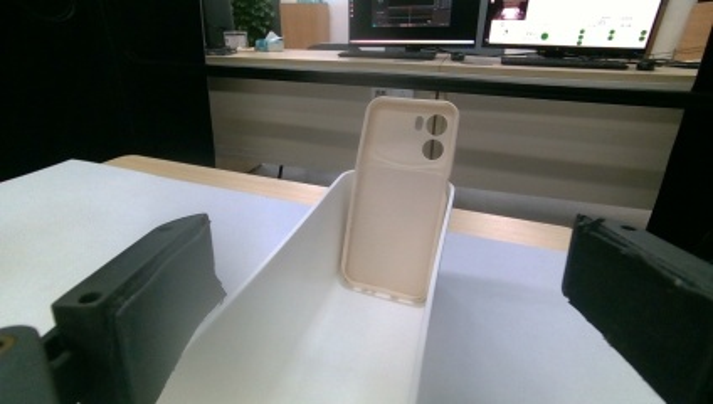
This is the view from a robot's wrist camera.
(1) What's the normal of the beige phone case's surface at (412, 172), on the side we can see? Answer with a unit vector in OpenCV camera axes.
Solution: (-0.24, 0.01, -0.97)
